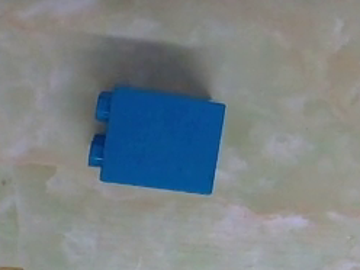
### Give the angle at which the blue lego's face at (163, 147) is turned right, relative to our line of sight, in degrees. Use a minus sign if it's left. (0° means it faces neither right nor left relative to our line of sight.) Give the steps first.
Normal (right, down, forward): [0.11, 0.10, -0.99]
Result: 5

